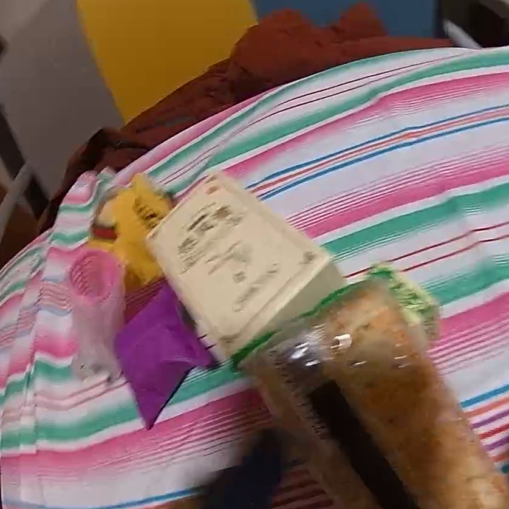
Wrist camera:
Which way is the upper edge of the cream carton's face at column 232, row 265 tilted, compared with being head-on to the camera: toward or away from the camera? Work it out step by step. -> Normal (right, down, forward): [-0.46, -0.55, -0.70]
Result: away
